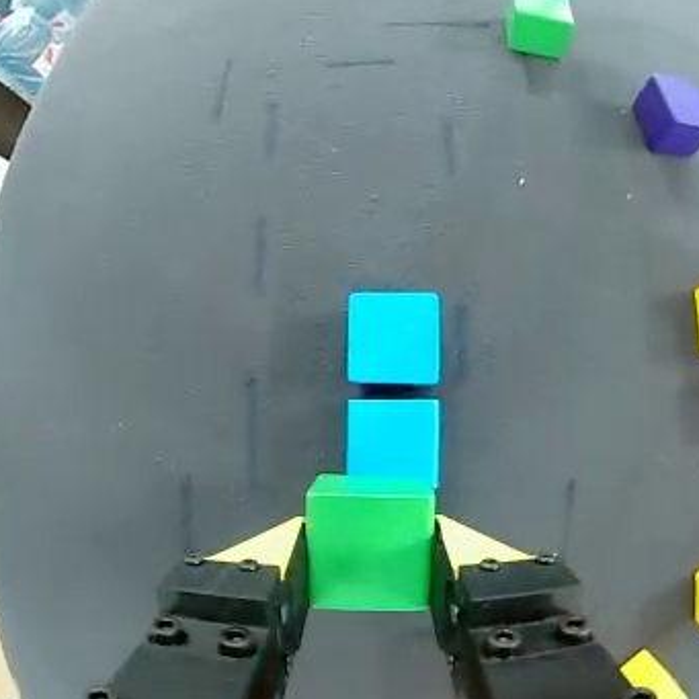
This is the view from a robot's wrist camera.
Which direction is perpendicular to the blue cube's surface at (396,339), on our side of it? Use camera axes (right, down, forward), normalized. [-0.15, -0.12, -0.98]
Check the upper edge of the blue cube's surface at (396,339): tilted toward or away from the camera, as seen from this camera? Away.
